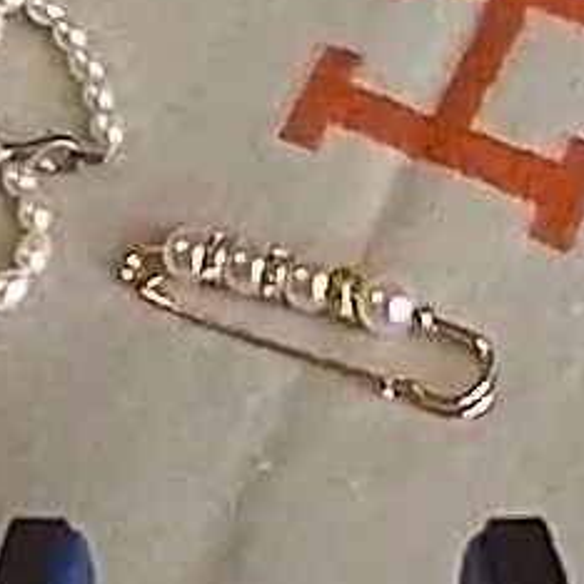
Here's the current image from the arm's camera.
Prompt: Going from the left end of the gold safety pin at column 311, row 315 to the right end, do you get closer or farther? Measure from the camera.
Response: closer

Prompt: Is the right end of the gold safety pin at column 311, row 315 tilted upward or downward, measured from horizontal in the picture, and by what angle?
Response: down by 21°

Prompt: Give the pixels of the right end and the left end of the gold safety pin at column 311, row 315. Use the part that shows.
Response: column 498, row 384 and column 125, row 244

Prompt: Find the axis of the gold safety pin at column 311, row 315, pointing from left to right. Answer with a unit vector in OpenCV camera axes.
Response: (0.90, 0.34, -0.28)

